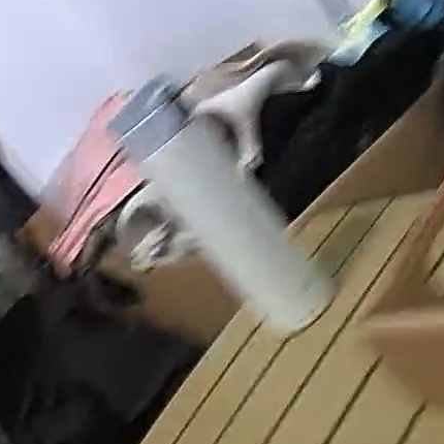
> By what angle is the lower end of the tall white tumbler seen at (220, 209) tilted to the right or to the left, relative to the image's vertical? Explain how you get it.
Ends: lower (310, 322); upper (131, 96)
Result: right by 38°
